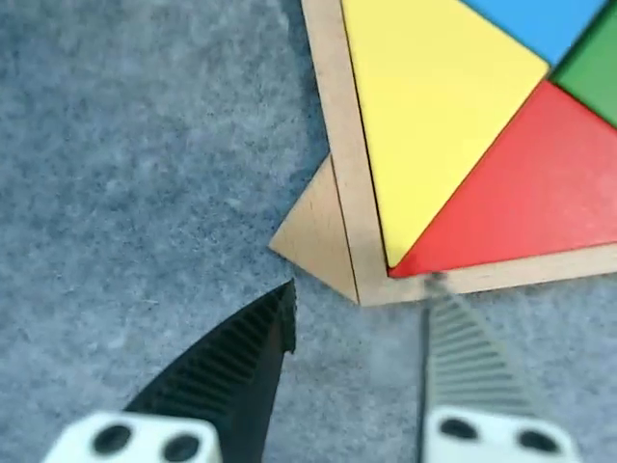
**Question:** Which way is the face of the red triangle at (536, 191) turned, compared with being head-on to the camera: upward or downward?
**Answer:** down

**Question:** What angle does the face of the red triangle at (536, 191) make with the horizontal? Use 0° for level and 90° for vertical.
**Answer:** 2 degrees

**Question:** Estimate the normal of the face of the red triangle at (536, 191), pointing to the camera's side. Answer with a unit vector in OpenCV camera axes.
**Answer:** [-0.10, 0.31, -0.95]

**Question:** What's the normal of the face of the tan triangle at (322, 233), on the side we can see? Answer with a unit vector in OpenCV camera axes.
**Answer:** [-0.11, 0.34, -0.94]

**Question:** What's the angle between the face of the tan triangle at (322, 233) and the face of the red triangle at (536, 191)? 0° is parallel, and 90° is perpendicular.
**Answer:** 2 degrees

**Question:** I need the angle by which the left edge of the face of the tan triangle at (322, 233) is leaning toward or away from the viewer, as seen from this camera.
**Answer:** 5 degrees away

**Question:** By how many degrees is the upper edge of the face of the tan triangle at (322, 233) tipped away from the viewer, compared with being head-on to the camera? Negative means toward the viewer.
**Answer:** -20

